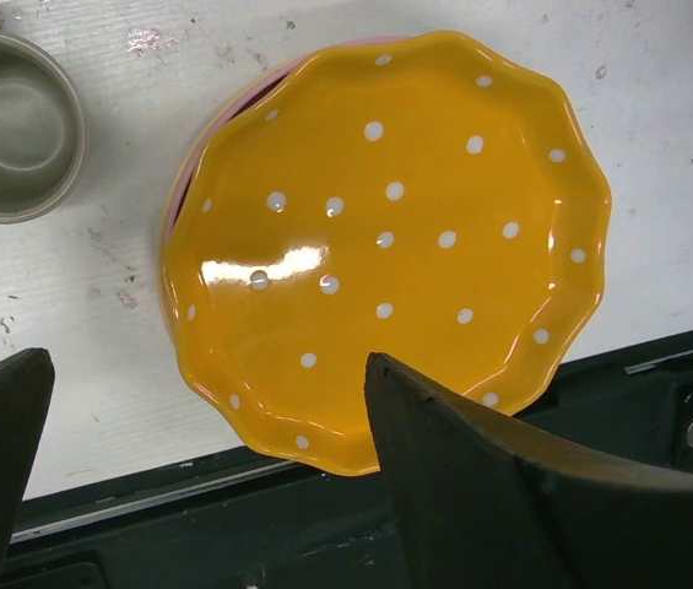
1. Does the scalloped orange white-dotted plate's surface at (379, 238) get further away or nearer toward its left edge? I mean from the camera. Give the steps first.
Normal (right, down, forward): x=0.30, y=0.34, z=-0.89
Result: nearer
